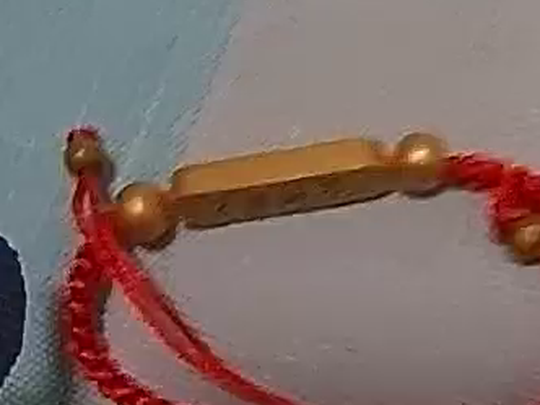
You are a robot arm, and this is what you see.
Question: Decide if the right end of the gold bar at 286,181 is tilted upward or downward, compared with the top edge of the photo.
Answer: up

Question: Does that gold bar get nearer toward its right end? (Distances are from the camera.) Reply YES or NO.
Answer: YES

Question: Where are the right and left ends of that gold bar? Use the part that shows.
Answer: 401,159 and 171,202

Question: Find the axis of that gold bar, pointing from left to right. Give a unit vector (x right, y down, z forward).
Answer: x=0.96, y=-0.19, z=-0.19

